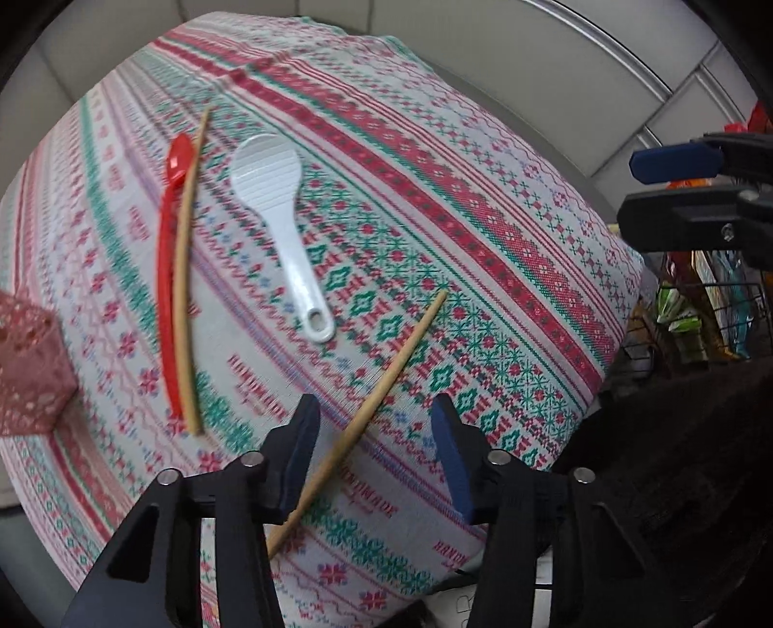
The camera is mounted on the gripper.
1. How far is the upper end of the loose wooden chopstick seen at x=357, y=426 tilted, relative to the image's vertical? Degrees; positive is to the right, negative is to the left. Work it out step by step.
Ends: upper x=444, y=288; lower x=265, y=556
Result: 34
